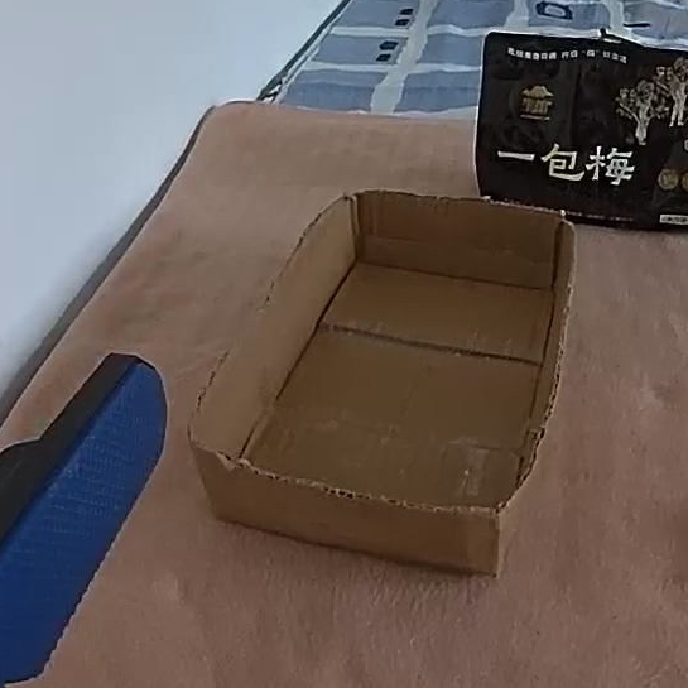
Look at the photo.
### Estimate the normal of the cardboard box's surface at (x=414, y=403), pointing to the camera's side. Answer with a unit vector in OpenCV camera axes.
(-0.07, -0.75, -0.65)

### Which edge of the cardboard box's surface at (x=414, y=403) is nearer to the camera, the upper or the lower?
The lower edge.

